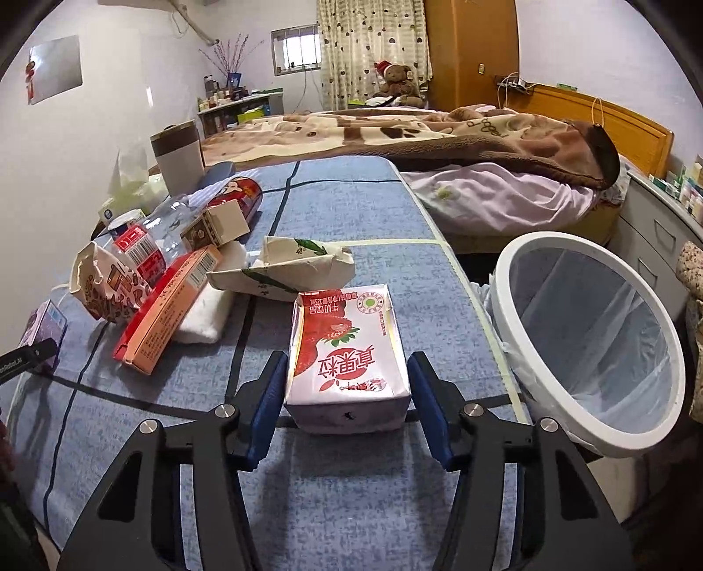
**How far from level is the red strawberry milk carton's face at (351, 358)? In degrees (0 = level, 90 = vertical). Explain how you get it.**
Normal (right, down, forward): [-0.08, -0.79, -0.60]
Up: [-0.05, -0.74, -0.67]
Result: 5°.

